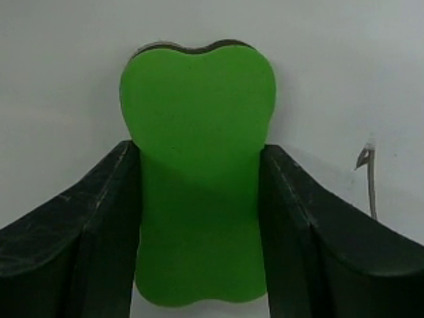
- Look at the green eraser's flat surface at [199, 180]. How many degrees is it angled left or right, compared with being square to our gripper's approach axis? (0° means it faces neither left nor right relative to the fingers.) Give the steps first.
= Normal (right, down, forward): (0.05, 0.30, -0.95)
Fingers: (-0.01, -0.85, 0.53)
Result: Right by 2°
